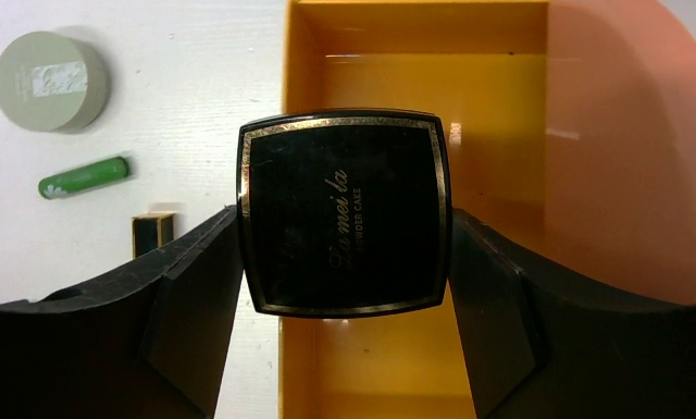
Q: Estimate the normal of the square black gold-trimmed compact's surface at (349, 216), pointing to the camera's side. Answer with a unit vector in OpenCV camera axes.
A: x=-0.01, y=0.24, z=-0.97
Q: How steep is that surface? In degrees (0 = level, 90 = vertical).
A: 7 deg
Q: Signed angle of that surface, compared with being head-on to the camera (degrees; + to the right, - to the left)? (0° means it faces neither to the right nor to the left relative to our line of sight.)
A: 0
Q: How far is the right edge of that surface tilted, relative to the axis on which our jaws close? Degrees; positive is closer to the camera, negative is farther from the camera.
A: 0
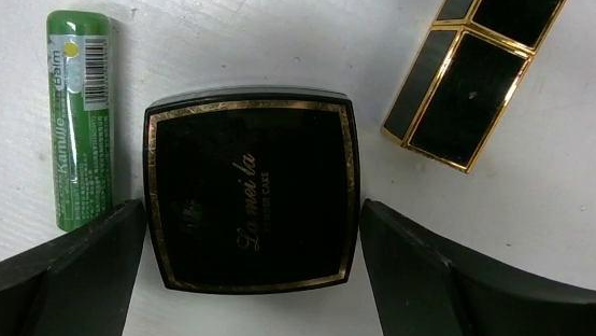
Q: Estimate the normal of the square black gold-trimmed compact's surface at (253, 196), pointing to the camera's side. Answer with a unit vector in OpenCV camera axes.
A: x=0.10, y=0.28, z=-0.95
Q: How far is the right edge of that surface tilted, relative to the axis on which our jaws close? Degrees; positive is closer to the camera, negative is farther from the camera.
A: 0
